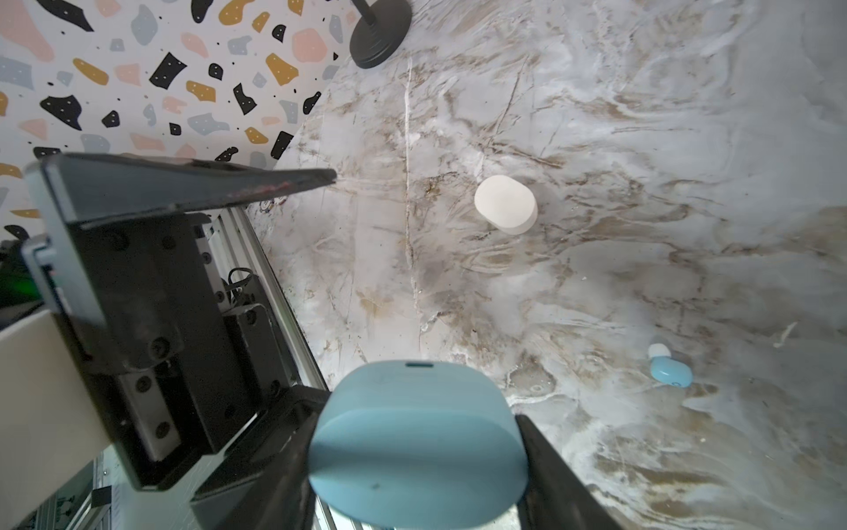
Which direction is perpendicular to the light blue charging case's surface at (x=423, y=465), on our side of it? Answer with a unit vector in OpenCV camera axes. (0.00, 0.23, -0.97)
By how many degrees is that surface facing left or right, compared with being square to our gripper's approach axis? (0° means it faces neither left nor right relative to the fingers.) 1 degree left
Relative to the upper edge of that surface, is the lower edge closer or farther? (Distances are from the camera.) Farther
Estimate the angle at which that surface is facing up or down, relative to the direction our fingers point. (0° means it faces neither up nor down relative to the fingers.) 14 degrees up
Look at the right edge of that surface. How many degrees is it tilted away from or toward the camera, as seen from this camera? 0 degrees
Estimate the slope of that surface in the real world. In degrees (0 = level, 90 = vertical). 42 degrees
